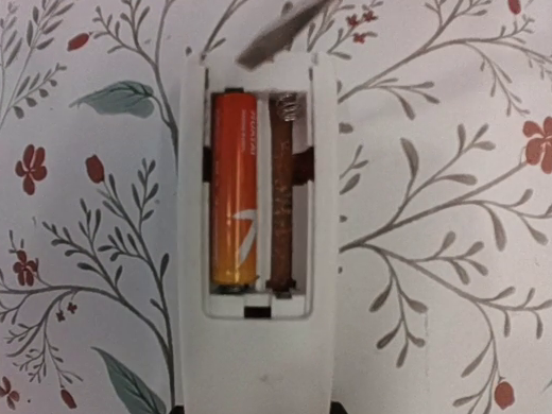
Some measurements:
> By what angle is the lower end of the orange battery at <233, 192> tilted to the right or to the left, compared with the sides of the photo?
0 degrees
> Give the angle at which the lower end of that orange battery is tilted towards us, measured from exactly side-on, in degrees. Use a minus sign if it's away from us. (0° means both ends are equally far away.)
5
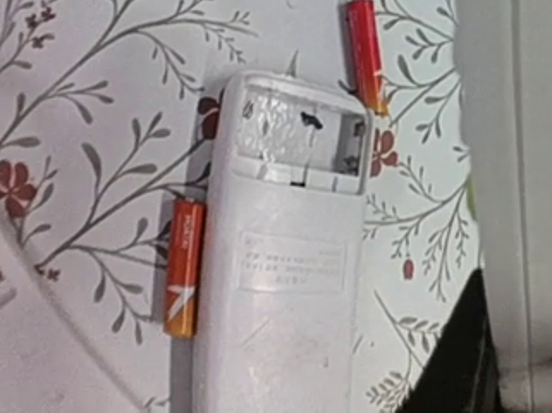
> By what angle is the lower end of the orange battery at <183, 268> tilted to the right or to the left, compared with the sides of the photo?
5 degrees to the left
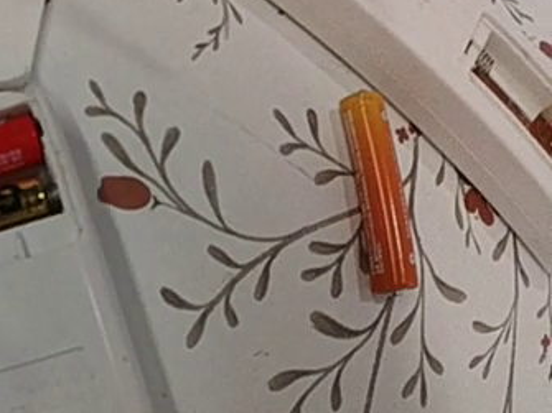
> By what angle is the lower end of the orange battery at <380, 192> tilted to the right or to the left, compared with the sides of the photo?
11 degrees to the right
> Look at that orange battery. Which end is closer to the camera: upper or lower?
the lower end
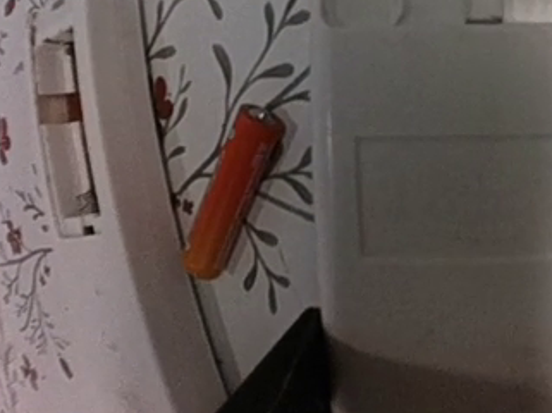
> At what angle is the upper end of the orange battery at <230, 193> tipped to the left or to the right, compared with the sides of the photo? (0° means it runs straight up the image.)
22 degrees to the right
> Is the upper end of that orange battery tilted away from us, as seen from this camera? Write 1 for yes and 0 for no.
0
